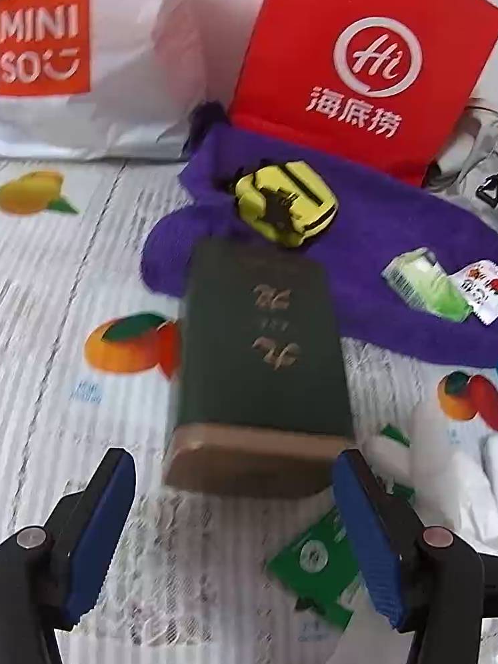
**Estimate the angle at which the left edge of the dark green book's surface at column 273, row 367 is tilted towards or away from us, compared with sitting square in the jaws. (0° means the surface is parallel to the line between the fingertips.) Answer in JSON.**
{"direction": "towards", "degrees": 13}

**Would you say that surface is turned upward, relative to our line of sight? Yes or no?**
yes

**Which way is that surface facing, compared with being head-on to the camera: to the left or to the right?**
right

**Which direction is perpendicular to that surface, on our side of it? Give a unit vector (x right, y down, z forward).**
(0.27, -0.58, -0.76)

